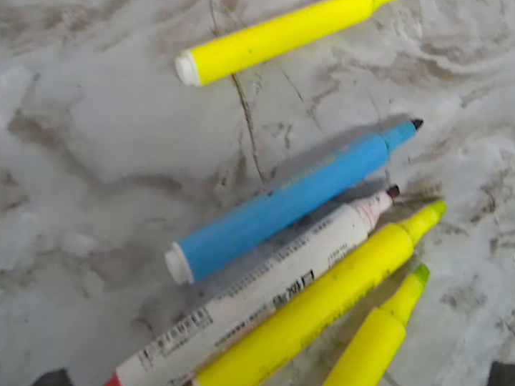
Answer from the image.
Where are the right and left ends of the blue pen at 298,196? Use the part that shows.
421,121 and 170,273
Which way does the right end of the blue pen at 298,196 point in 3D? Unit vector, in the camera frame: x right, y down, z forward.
x=0.85, y=-0.45, z=0.27
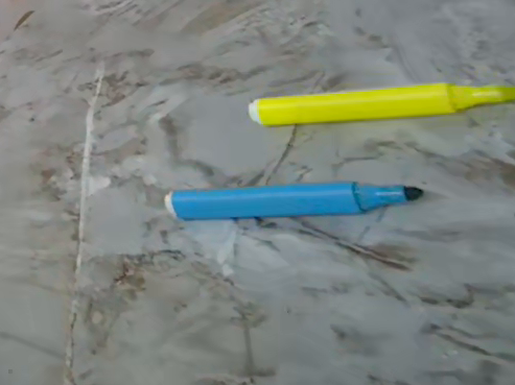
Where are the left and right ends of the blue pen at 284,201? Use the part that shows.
165,206 and 422,194
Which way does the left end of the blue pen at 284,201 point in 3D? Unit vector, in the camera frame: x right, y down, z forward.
x=-0.92, y=0.13, z=0.38
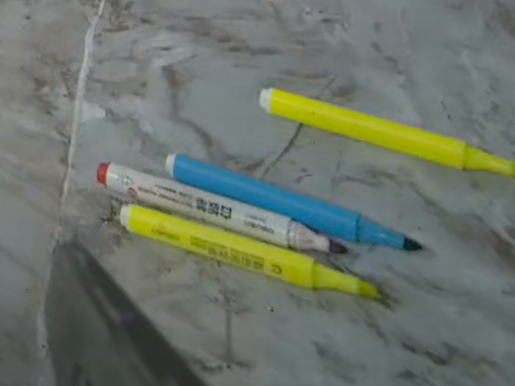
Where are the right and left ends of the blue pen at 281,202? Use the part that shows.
421,249 and 165,162
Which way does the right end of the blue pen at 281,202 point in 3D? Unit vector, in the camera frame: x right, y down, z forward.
x=0.96, y=0.24, z=-0.17
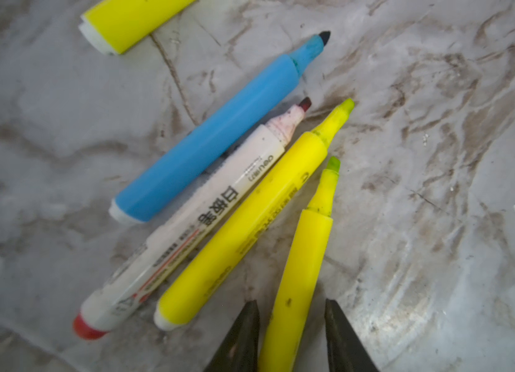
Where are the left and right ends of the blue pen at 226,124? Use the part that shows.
118,221 and 330,32
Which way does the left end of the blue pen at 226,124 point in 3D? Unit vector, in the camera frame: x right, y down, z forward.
x=-0.74, y=0.67, z=0.00
